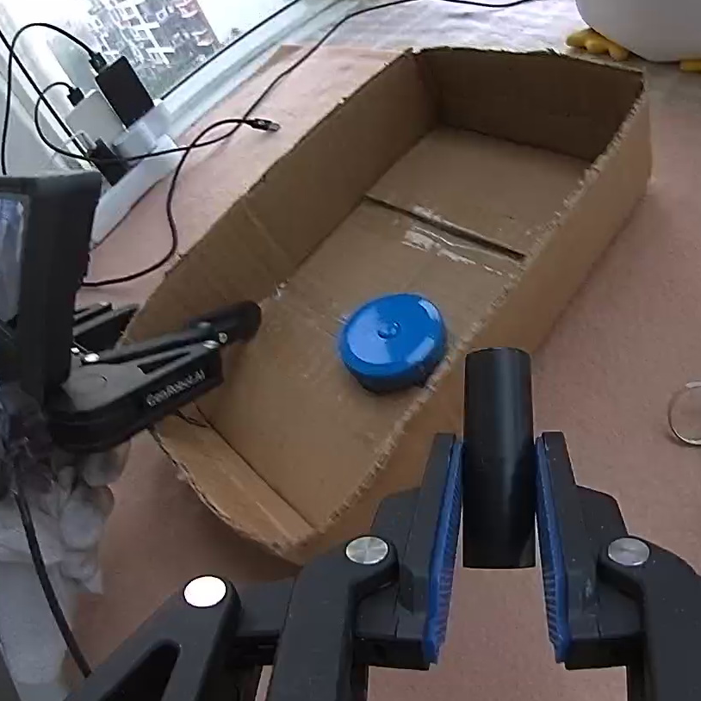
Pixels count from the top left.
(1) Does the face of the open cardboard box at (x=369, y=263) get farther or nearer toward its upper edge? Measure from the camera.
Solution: Farther.
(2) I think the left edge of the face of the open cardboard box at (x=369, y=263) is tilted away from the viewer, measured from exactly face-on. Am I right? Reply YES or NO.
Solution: YES
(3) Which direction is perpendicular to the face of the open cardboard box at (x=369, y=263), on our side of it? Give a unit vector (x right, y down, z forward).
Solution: x=-0.44, y=-0.51, z=-0.74
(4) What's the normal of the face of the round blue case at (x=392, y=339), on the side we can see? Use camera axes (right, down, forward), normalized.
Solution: x=-0.38, y=-0.57, z=-0.73
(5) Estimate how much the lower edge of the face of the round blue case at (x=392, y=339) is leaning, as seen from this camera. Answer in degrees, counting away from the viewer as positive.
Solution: -38
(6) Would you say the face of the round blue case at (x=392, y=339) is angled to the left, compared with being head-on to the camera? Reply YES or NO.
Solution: YES
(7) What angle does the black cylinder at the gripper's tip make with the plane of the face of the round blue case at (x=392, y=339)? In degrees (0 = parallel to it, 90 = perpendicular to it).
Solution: 15°.
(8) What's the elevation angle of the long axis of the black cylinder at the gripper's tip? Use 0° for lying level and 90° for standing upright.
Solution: 11°.
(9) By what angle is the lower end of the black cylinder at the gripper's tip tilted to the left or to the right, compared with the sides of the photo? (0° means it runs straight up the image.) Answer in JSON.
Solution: {"direction": "right", "degrees": 3}
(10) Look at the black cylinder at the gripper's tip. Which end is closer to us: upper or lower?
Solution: The lower end.
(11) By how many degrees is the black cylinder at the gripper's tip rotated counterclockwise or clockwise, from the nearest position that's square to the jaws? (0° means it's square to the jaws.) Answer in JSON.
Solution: {"direction": "CCW", "degrees": 4}
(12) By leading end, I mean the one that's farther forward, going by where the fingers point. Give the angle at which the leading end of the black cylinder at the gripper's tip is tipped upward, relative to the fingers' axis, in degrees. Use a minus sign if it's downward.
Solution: 51
